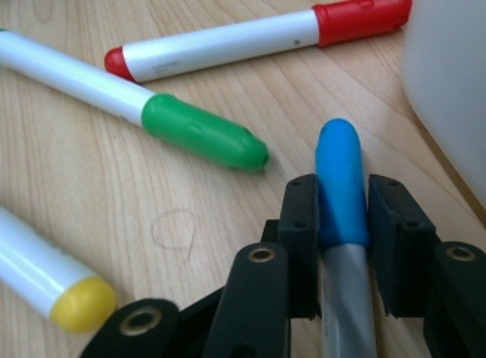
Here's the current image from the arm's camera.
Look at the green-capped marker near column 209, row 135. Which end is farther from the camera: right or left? Left
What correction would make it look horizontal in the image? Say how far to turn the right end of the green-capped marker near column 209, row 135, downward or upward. Turn it up by 23 deg
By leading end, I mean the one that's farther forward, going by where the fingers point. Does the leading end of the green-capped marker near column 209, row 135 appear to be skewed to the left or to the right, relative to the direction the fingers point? Left
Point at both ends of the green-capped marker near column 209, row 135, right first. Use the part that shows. column 267, row 160 and column 143, row 107
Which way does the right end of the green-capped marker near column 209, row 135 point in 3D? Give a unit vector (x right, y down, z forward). (0.86, 0.39, -0.34)
